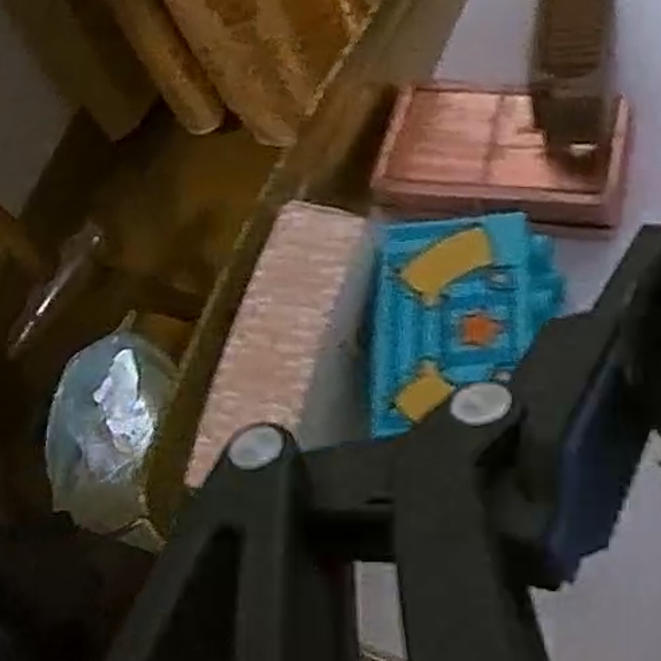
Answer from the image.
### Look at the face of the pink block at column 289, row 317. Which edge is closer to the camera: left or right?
Right.

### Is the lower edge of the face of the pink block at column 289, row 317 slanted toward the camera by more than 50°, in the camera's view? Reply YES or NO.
NO

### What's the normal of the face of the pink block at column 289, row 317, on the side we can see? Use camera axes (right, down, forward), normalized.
x=-0.34, y=-0.48, z=-0.81

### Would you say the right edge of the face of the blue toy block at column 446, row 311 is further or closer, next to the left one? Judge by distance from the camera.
Closer.

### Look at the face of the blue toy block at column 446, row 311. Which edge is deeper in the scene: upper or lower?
Upper.

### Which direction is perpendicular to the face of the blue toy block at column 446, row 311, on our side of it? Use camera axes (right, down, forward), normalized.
x=-0.40, y=-0.48, z=-0.78

